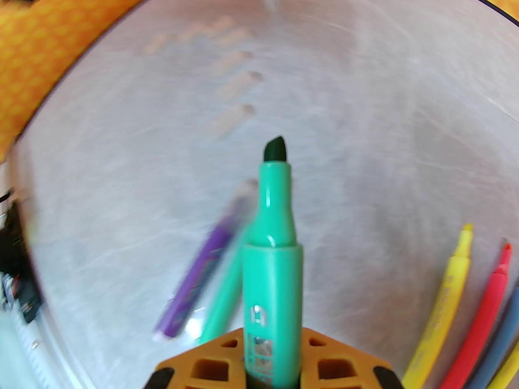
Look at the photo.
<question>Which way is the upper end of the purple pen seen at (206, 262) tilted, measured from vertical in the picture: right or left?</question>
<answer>right</answer>
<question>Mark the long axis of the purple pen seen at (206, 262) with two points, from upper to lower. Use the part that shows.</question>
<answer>(257, 181) and (158, 341)</answer>
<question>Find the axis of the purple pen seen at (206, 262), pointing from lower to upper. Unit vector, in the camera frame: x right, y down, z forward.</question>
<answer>x=0.51, y=-0.82, z=0.27</answer>
